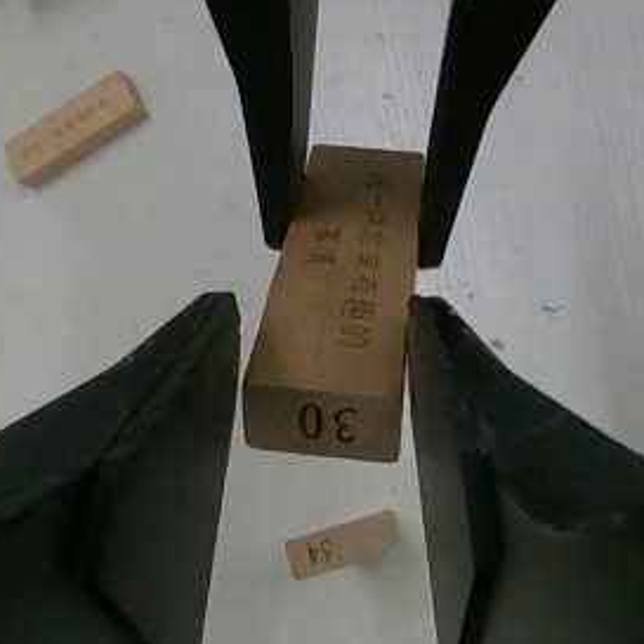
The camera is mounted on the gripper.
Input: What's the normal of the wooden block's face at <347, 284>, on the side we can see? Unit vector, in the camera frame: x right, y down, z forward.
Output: [0.04, -0.76, -0.65]
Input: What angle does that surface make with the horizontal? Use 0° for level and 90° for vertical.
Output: 46 degrees
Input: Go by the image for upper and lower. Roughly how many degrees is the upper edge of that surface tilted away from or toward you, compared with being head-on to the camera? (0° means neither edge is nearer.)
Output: away from me by 52 degrees
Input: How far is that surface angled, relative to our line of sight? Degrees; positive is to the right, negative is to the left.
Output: 5
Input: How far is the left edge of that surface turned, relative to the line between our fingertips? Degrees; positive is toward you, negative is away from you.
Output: 4
